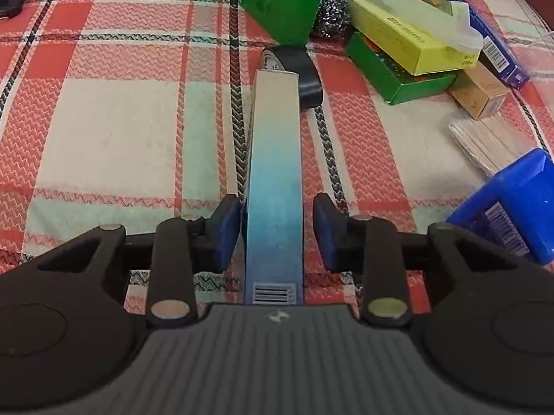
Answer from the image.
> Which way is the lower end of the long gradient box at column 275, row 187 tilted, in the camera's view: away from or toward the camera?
toward the camera
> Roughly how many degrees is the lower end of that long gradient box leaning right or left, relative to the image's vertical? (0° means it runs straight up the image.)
0 deg
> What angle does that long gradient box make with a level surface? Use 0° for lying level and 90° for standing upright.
2 deg
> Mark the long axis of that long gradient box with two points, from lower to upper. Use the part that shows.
column 276, row 305 and column 274, row 68
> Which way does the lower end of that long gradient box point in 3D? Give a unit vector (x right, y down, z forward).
(0.01, 0.90, -0.44)
